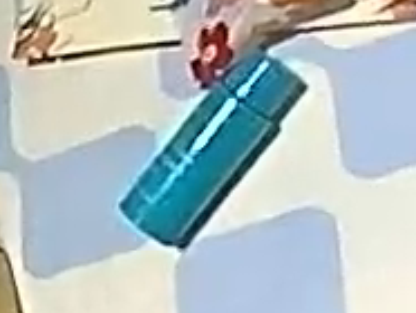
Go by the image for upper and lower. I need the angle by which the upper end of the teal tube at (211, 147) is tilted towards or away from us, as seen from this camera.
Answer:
0°
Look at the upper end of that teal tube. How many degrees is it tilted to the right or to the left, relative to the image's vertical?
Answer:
39° right
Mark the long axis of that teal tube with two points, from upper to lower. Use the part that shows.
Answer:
(283, 59) and (139, 237)
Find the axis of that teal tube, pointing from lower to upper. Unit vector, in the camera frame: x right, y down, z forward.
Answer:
x=0.63, y=-0.78, z=-0.01
